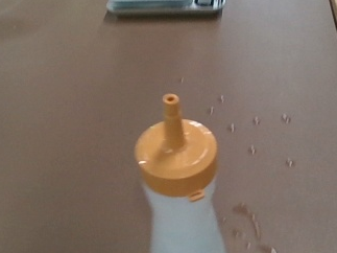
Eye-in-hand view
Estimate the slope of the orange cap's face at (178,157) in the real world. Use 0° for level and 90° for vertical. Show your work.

Normal (right, down, forward): (-0.04, -0.55, -0.84)
Up: (-0.08, -0.71, -0.70)
Result: 13 degrees

